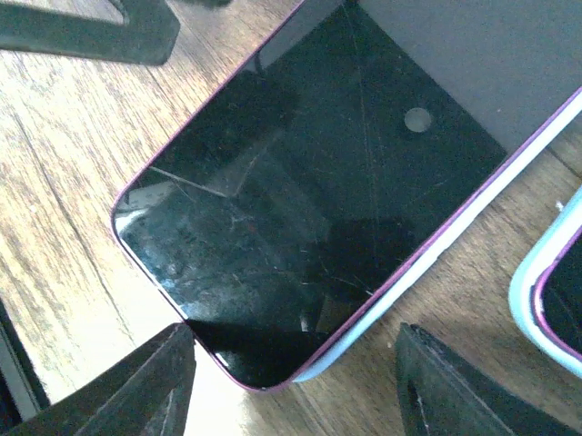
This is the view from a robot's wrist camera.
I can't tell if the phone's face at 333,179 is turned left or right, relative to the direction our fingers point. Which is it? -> Left.
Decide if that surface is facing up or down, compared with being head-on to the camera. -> Up.
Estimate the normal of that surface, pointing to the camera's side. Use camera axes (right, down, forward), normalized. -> [-0.17, -0.12, -0.98]
